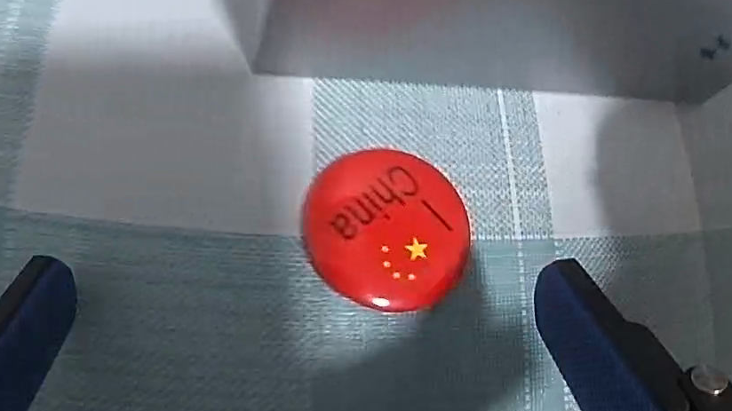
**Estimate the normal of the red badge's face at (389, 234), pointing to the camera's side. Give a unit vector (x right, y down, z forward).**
(0.29, -0.34, -0.89)

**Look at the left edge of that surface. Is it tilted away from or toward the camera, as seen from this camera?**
toward

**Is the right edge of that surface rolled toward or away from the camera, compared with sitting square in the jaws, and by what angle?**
10° away

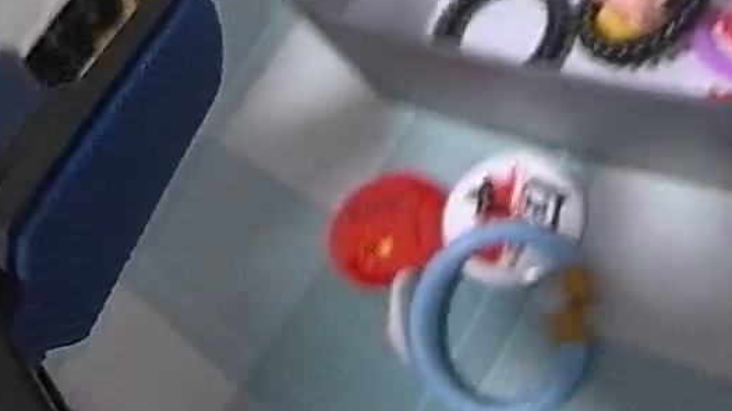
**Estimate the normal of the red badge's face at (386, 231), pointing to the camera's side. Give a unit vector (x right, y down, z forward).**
(-0.47, -0.45, -0.76)

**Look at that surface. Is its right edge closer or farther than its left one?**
closer

